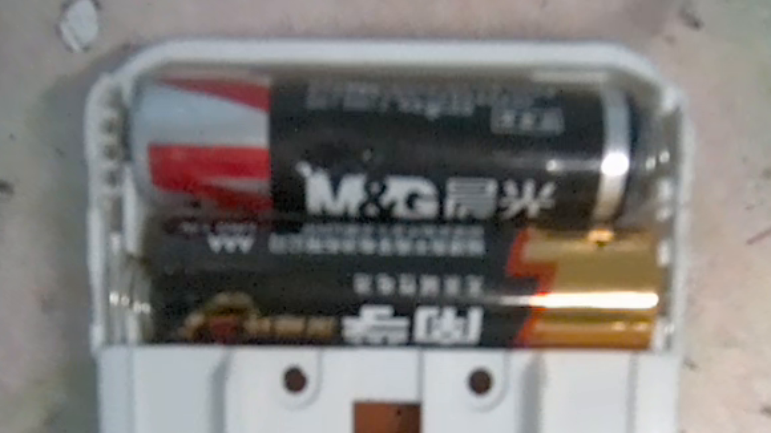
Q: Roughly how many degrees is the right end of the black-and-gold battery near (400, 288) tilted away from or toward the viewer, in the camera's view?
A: Away by 4 degrees.
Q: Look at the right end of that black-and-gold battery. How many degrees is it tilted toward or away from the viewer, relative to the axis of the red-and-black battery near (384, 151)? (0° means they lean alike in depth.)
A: 0 degrees.
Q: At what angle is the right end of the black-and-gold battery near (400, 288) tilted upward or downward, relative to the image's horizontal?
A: Down by 1 degree.
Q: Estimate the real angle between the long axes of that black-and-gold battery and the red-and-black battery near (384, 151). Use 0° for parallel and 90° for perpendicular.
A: 1 degree.
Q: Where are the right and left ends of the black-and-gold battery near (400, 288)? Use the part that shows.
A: (665, 295) and (137, 282)
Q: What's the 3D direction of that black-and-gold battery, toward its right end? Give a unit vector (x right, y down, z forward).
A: x=1.00, y=0.03, z=0.04
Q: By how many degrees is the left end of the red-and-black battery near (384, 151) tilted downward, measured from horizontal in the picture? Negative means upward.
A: -3
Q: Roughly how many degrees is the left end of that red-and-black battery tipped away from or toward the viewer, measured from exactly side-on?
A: Toward by 2 degrees.
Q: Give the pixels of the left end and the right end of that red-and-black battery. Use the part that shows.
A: (130, 138) and (637, 165)
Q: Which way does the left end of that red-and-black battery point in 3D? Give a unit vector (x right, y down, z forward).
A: x=-1.00, y=-0.05, z=-0.03
